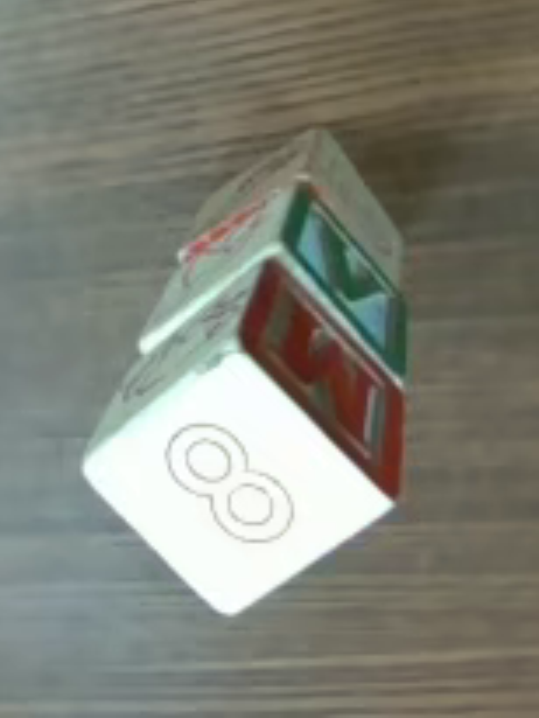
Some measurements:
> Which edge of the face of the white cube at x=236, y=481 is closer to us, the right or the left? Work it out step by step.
Normal (right, down, forward): x=-0.16, y=0.48, z=-0.87
Result: right
